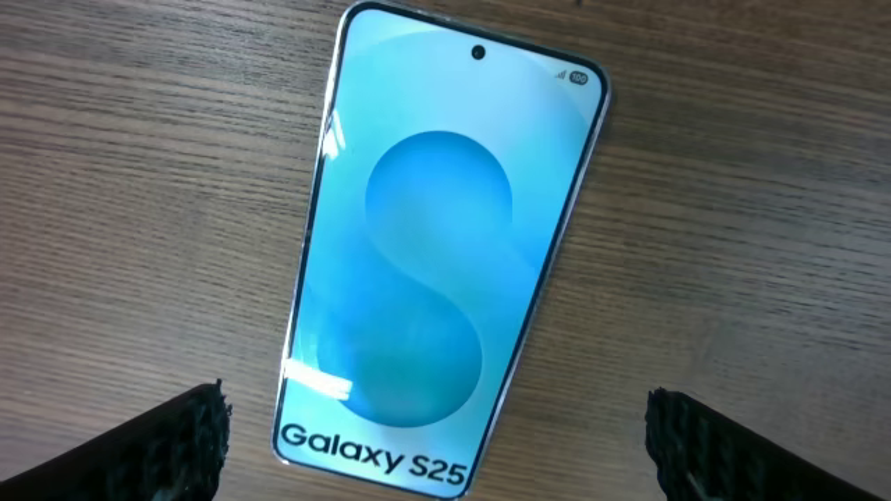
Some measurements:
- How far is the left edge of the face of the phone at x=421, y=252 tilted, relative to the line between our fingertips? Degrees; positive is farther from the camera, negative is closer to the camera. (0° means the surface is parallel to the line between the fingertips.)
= 2
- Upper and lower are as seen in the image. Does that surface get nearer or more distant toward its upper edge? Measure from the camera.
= Nearer.
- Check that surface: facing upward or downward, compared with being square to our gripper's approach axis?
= Up.
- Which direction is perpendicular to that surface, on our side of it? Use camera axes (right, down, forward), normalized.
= x=-0.04, y=0.30, z=-0.95
